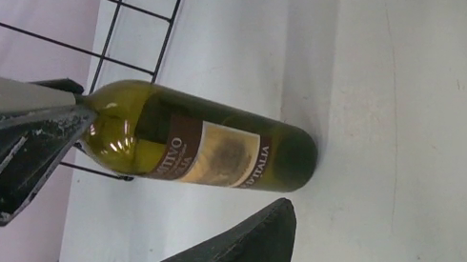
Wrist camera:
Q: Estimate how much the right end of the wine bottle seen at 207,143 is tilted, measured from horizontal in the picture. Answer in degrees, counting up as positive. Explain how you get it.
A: Ends: right 315,166; left 75,115
Result: -12
